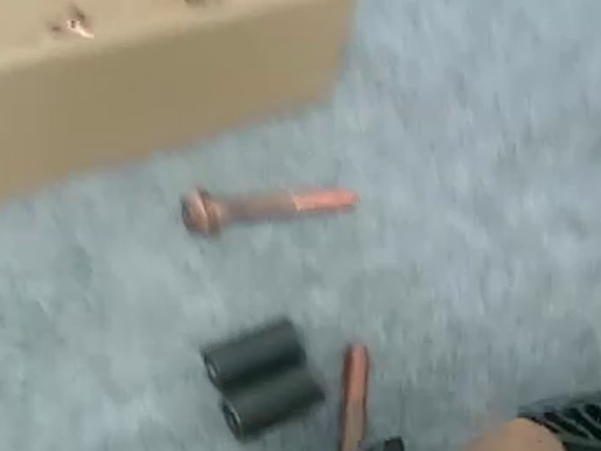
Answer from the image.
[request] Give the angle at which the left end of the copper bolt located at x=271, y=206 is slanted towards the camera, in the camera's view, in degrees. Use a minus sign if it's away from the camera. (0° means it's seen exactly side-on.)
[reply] 20
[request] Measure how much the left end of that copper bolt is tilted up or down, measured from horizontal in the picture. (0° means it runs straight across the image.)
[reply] Down by 6°
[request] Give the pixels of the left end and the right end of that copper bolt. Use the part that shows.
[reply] x=182, y=215 and x=357, y=197
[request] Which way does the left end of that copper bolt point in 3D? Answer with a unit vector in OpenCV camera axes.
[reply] (-0.92, 0.13, -0.36)
